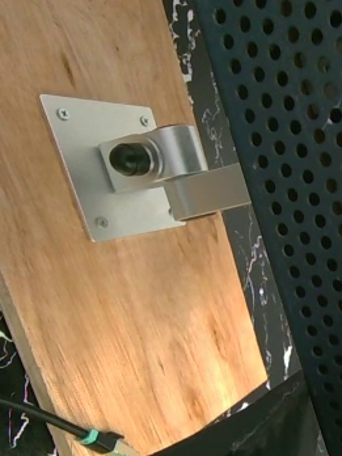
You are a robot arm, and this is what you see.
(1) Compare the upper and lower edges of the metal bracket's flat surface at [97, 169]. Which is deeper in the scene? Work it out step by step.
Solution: Normal (right, down, forward): x=0.73, y=-0.20, z=-0.66
Result: the upper edge
